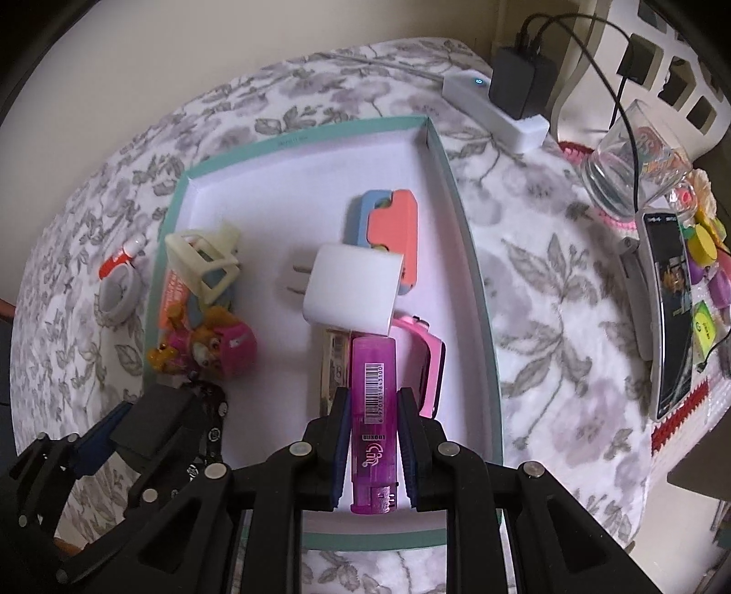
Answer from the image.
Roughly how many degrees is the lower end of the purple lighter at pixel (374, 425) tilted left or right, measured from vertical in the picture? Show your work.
Ends: lower (374, 514); upper (372, 335)
Result: 1° right.
